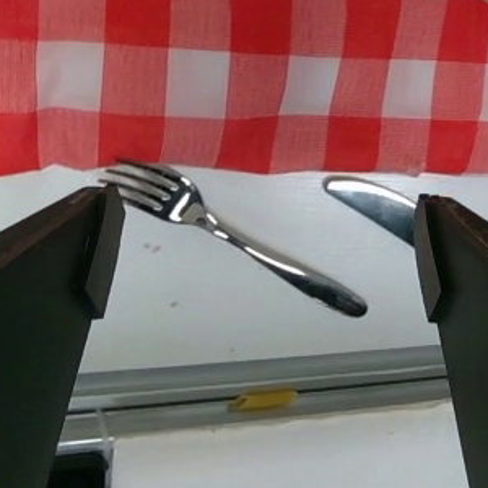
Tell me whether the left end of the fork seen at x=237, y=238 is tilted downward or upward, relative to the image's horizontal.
Up
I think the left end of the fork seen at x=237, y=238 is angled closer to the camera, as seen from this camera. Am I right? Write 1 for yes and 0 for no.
1
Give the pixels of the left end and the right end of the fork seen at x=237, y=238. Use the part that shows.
x=109, y=162 and x=365, y=314
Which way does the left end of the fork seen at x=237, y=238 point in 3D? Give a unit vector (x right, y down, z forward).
[-0.76, -0.45, -0.46]
